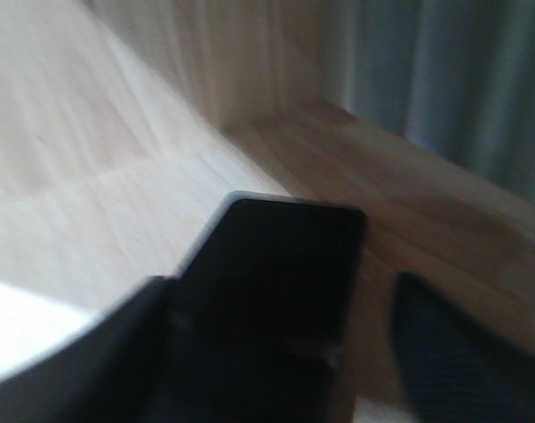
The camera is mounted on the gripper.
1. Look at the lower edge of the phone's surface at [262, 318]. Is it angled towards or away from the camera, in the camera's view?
towards the camera
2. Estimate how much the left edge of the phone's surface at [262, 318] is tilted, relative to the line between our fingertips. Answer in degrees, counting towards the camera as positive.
-5
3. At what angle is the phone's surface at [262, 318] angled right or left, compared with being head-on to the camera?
7° left
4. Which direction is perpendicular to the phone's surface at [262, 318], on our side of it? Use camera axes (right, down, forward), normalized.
x=-0.08, y=-0.81, z=-0.58
